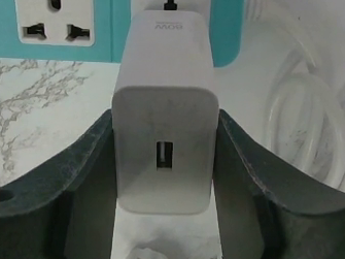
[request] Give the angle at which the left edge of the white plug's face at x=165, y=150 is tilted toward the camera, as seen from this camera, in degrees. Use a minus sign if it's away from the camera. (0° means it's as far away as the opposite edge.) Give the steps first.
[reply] Normal (right, down, forward): [-0.01, 0.54, -0.84]
Result: -2
